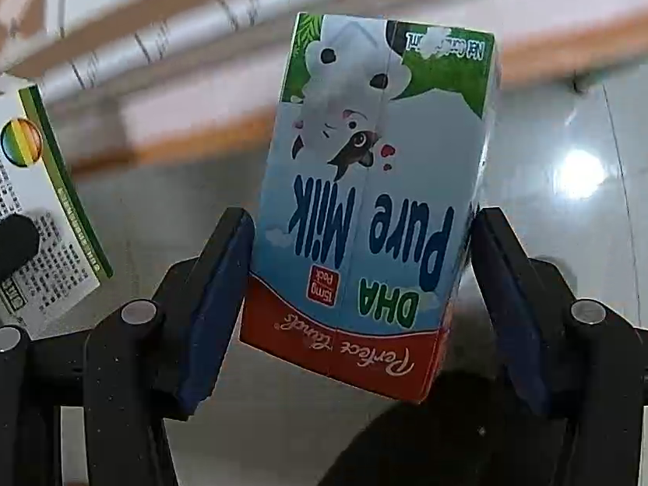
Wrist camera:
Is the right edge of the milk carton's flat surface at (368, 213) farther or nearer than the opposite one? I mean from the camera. Nearer.
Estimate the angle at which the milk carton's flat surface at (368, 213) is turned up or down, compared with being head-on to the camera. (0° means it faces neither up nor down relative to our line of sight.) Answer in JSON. {"direction": "down", "degrees": 4}
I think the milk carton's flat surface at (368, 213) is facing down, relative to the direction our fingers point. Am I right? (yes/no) No.
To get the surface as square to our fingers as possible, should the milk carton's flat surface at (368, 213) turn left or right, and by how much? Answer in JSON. {"turn": "right", "degrees": 19}
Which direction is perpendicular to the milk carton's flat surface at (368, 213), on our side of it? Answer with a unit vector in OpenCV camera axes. x=-0.38, y=0.12, z=-0.92
